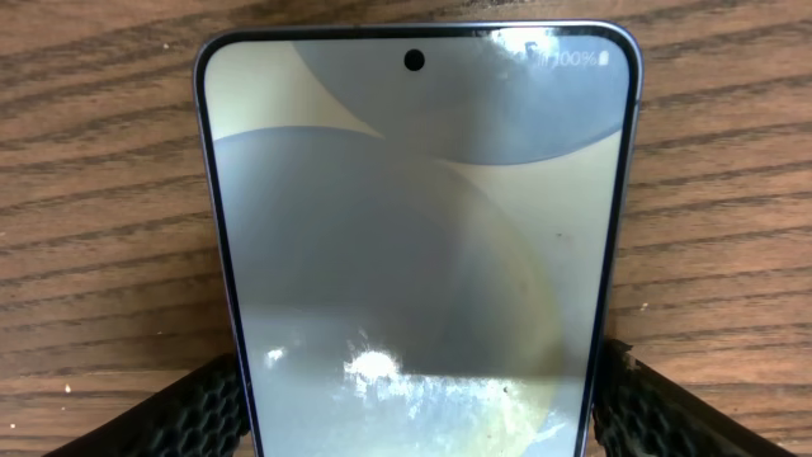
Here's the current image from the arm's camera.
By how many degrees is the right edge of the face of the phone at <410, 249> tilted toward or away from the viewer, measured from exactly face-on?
1° toward
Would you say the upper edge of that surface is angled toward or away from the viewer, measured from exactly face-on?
Toward
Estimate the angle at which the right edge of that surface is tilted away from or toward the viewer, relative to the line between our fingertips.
1° toward
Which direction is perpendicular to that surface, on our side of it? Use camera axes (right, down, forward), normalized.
[-0.03, 0.34, -0.94]
